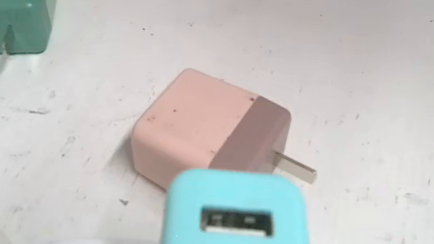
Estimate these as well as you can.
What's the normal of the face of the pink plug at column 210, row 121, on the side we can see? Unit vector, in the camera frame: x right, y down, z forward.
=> (0.05, -0.70, -0.72)
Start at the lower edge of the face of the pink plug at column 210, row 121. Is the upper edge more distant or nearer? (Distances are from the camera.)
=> more distant
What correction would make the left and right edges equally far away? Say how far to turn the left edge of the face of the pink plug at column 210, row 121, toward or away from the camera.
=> turn it away from the camera by 3°
